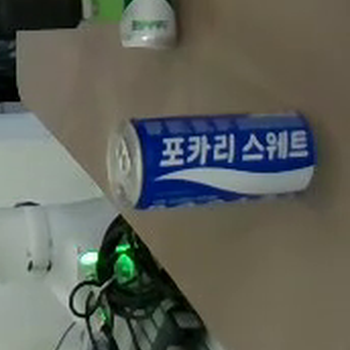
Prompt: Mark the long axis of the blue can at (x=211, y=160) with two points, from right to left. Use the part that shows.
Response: (x=313, y=150) and (x=108, y=170)

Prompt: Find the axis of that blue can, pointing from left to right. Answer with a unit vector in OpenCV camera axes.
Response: (0.90, -0.08, 0.42)

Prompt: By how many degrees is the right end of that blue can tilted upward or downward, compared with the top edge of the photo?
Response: up by 6°

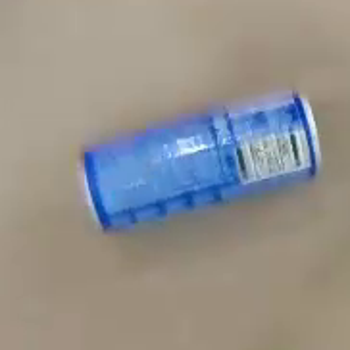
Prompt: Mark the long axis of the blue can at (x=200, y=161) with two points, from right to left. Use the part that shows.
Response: (x=316, y=132) and (x=86, y=196)

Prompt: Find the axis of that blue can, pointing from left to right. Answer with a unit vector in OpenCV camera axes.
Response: (0.96, -0.26, -0.05)

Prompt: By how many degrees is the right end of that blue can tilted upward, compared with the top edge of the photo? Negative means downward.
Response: 16

